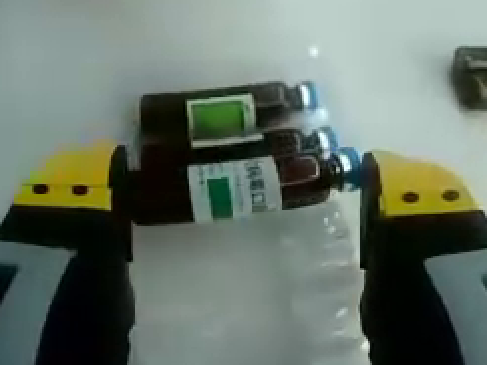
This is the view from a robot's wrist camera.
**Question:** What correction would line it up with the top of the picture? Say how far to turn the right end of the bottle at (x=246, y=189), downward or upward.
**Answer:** Turn it 8 deg downward.

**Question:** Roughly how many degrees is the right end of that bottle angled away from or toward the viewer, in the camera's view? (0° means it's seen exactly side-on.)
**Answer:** 1 deg away from the viewer.

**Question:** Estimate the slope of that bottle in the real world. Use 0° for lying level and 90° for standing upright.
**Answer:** 3 deg.

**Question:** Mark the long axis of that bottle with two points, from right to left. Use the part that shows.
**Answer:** (x=361, y=167) and (x=129, y=200)

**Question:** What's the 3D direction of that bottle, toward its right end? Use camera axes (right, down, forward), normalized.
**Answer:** [0.99, -0.15, 0.02]

